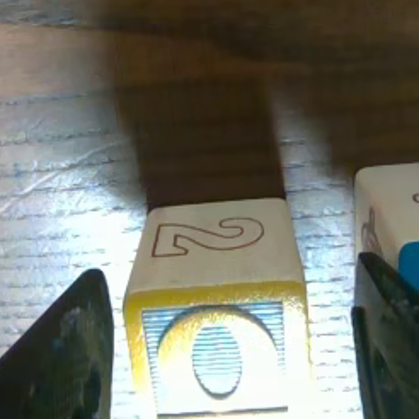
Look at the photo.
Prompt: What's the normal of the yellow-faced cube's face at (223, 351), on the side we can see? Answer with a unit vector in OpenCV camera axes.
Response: x=-0.02, y=0.29, z=-0.96

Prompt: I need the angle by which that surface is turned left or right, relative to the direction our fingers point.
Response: 0 degrees.

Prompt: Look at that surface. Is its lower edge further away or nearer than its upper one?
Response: Further away.

